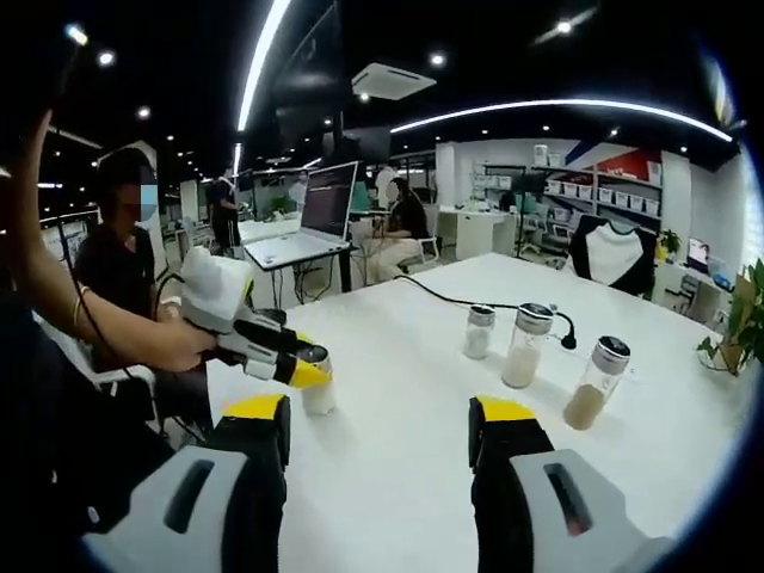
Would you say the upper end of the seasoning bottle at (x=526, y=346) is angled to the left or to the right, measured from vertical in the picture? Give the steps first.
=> Ends: upper (x=537, y=303); lower (x=513, y=387)
Result: to the right
